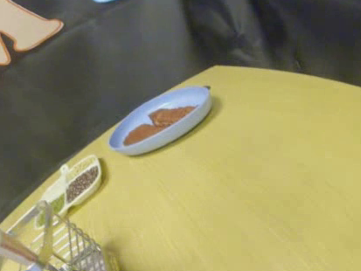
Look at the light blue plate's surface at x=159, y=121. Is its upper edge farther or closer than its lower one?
Farther
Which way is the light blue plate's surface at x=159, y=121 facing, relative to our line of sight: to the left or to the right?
Left
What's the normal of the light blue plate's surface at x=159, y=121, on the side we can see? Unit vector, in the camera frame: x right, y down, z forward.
[-0.53, -0.74, -0.42]
